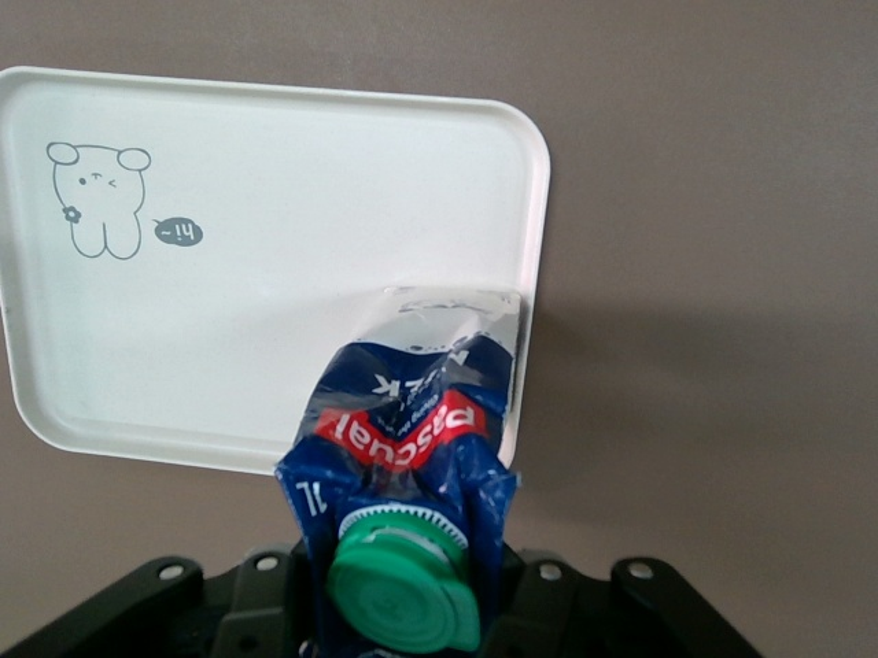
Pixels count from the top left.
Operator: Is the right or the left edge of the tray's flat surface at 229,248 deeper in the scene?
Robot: Left.
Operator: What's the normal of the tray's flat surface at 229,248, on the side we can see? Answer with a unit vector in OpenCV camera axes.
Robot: x=-0.09, y=0.24, z=-0.97
